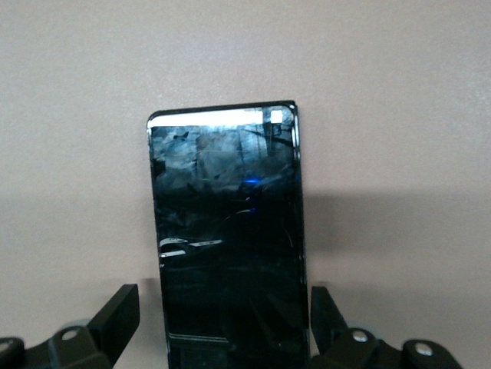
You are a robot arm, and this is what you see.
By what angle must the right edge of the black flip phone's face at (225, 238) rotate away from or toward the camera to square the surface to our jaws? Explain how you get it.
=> Normal (right, down, forward): (-0.08, 0.08, -0.99)
Line between the fingertips: (1.00, -0.01, 0.00)
Result: Turn it away from the camera by 4 deg.
